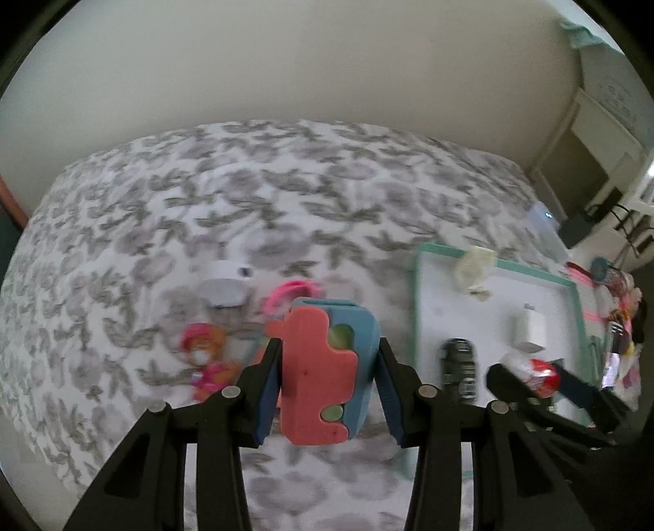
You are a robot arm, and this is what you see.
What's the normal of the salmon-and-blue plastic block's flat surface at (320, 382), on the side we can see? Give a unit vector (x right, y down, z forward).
[0.15, -0.09, -0.98]
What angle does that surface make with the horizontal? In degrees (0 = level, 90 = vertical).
25°
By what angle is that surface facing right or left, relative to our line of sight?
8° right
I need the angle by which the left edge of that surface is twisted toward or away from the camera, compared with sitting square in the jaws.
8° toward the camera
